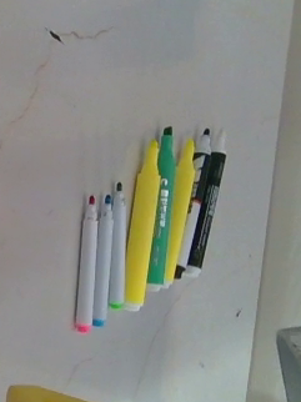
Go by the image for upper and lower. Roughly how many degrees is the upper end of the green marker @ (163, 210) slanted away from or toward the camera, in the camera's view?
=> away from the camera by 5°
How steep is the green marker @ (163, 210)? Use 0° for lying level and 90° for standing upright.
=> 2°
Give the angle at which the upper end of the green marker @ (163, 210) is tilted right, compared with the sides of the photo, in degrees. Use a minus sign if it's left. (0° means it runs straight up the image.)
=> 5
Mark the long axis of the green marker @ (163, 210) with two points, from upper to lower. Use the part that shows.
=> (170, 127) and (156, 291)
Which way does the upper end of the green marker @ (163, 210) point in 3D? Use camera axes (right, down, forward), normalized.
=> x=0.07, y=-0.99, z=0.09
